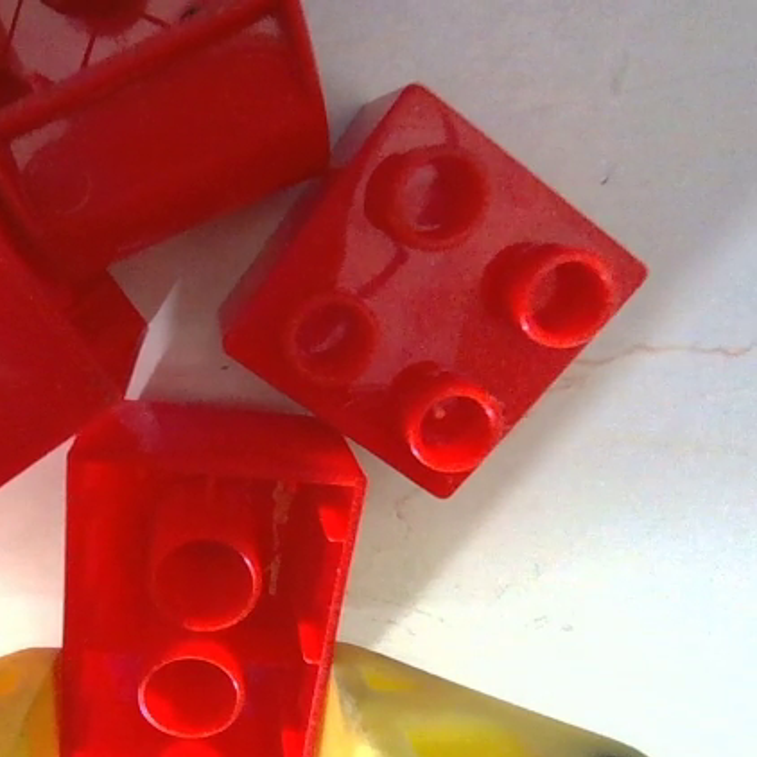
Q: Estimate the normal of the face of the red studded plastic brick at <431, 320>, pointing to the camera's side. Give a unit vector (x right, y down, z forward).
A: (0.21, 0.24, -0.95)
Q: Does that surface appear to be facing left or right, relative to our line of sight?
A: Right.
